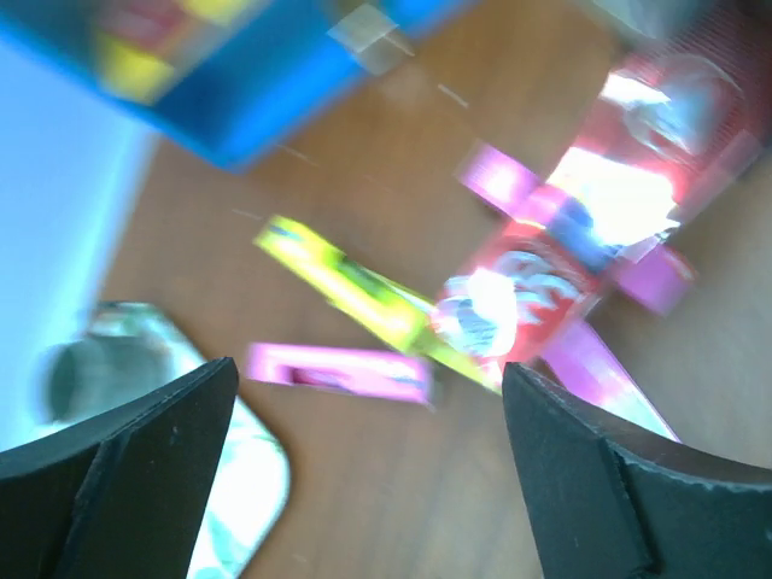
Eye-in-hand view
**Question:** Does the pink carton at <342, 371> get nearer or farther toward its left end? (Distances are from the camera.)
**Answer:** farther

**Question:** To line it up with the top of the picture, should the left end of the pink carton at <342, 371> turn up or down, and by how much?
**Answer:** turn it down by 7 degrees

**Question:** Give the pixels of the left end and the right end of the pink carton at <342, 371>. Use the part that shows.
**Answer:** <247, 359> and <434, 382>

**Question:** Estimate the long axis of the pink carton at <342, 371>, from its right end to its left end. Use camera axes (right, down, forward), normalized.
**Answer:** [-0.88, -0.03, 0.47]

